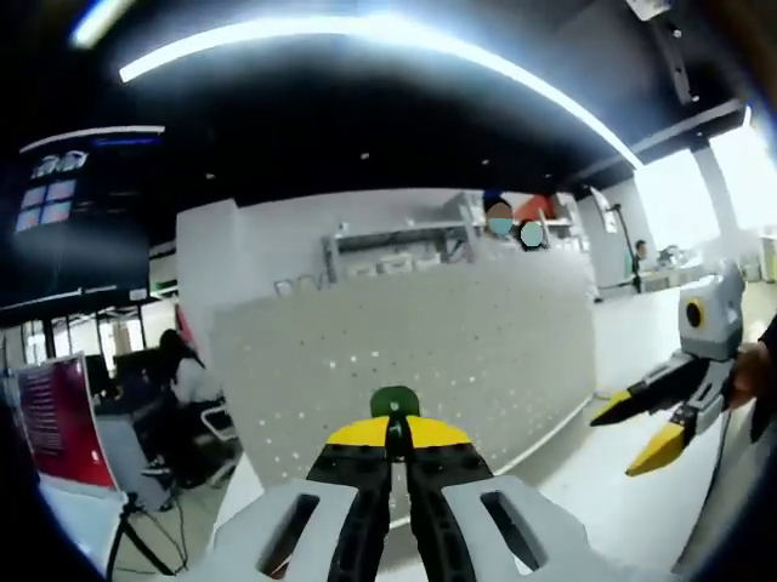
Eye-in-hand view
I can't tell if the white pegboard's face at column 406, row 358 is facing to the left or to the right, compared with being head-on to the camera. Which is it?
To the right.
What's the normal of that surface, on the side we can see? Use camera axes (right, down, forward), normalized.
(0.31, -0.13, -0.94)
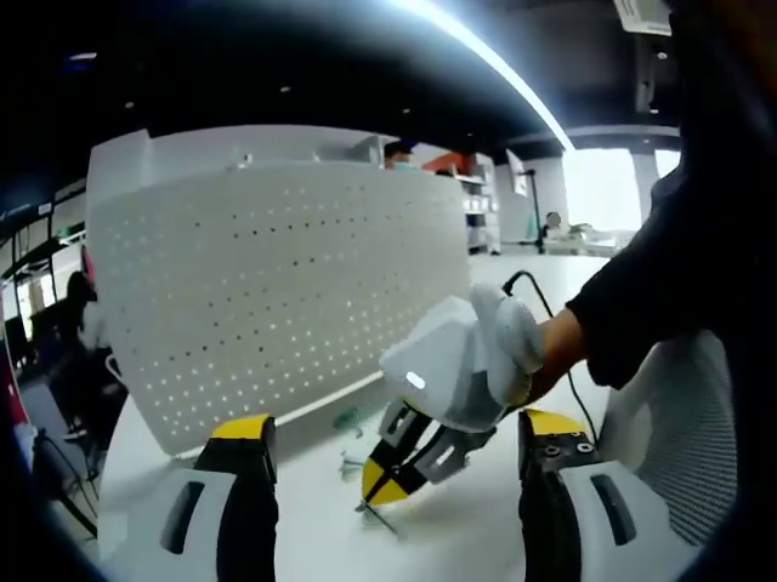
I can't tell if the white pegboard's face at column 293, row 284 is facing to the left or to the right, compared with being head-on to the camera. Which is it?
To the right.
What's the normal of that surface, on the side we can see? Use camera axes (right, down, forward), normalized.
(0.64, 0.10, -0.76)
